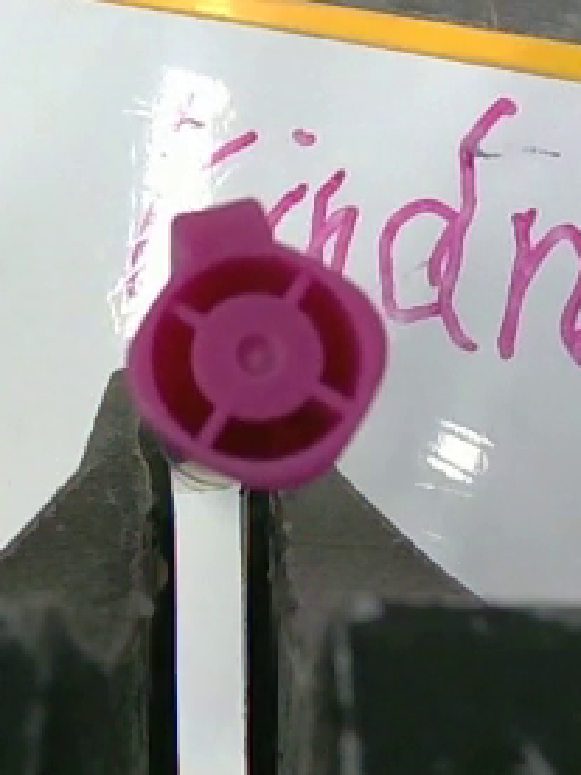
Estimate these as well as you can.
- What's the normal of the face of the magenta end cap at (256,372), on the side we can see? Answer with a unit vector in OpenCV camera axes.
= [0.01, 0.30, -0.95]
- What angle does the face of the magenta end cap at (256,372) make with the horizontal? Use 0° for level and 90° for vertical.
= 38 degrees.
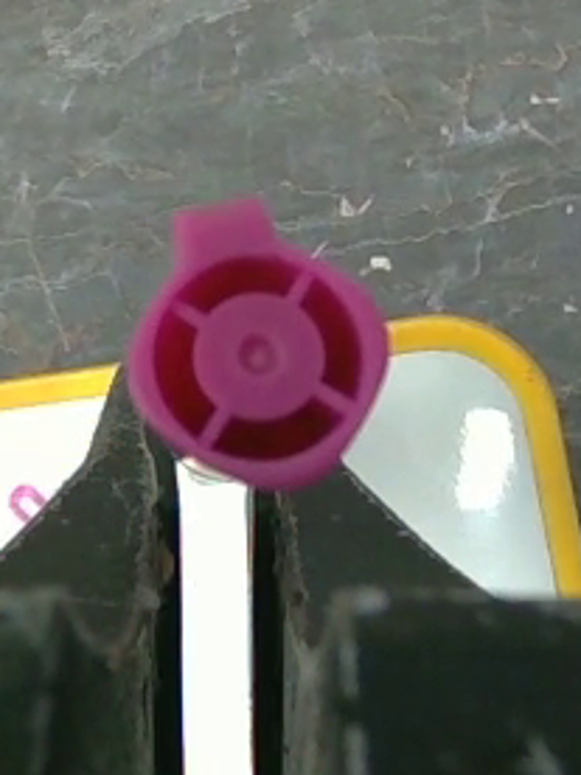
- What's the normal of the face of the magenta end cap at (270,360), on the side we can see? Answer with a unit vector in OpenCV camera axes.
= [-0.07, 0.10, -0.99]
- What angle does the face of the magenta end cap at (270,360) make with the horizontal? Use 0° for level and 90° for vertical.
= 29 degrees.
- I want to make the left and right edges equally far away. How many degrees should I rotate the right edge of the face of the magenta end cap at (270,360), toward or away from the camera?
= Turn it 5 degrees away from the camera.
